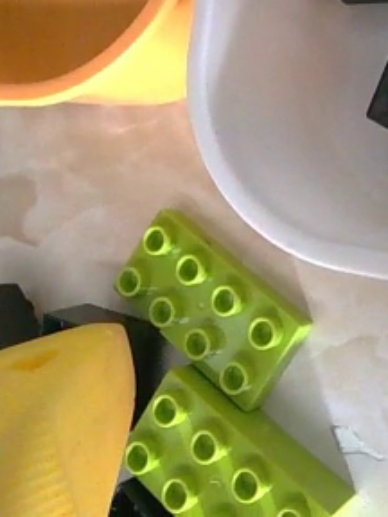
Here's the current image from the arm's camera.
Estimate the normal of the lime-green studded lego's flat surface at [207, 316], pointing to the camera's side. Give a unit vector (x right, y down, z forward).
(-0.53, -0.04, -0.85)
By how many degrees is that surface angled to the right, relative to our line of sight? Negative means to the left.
-31
